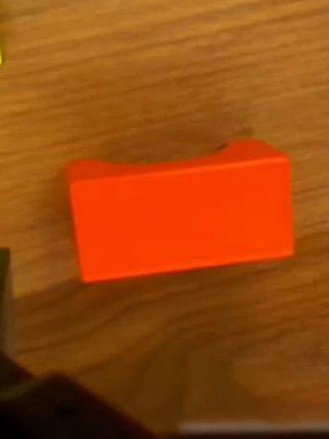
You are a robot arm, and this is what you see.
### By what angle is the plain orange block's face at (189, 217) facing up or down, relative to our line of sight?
16 degrees down

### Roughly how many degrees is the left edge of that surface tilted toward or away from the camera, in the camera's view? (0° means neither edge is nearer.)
8 degrees toward the camera

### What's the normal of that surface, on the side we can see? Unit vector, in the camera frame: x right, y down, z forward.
x=0.10, y=0.28, z=-0.95

